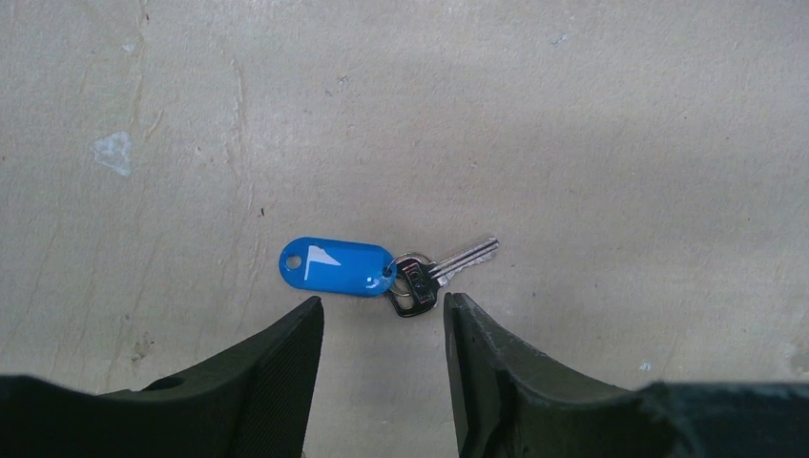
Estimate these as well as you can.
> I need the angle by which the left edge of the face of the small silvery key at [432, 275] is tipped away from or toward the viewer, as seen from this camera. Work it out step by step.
Normal (right, down, forward): [0.06, 0.06, -1.00]
Result: toward by 7 degrees
